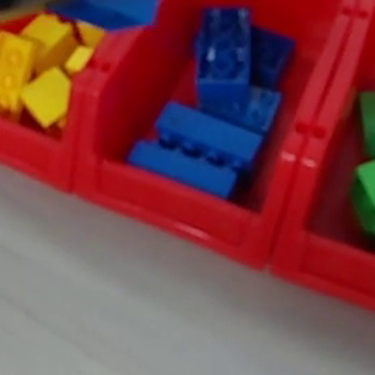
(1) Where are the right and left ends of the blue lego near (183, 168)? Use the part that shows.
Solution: (235, 187) and (131, 149)
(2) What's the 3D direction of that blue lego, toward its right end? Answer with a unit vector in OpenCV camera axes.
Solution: x=0.89, y=0.34, z=-0.29
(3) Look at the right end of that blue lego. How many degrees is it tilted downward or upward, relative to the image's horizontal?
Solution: 20° down.
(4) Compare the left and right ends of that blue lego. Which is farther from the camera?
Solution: Left.
